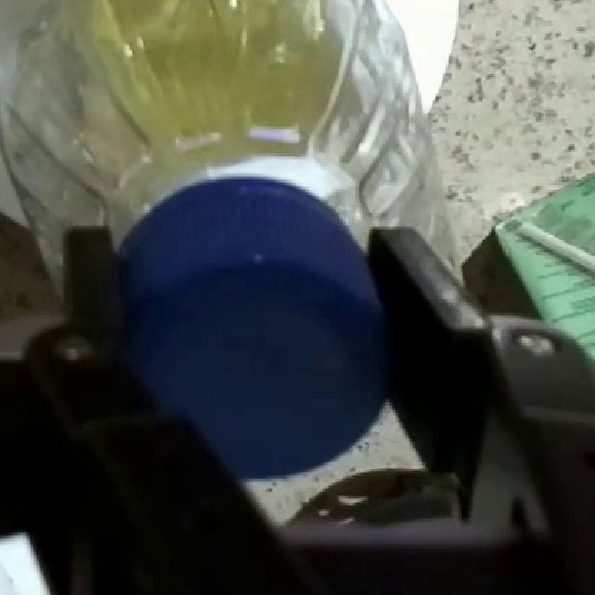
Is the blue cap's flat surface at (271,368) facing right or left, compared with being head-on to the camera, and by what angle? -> 6° right
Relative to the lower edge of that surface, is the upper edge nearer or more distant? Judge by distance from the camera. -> Nearer
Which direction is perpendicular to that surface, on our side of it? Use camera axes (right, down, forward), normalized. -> [0.11, 0.50, -0.86]
